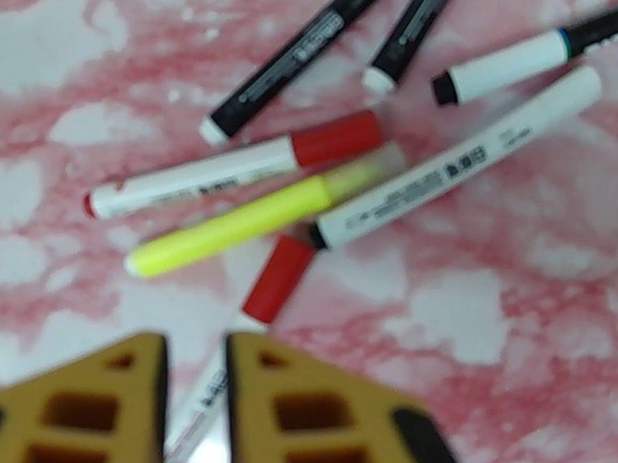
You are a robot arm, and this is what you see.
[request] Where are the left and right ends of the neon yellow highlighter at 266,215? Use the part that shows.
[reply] 126,269 and 402,153
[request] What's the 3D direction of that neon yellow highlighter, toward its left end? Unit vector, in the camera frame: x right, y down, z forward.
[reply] (-0.91, 0.38, 0.15)
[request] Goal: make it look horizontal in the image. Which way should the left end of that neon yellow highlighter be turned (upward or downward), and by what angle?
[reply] turn it up by 23°
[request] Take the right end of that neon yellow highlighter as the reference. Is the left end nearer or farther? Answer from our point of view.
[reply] farther
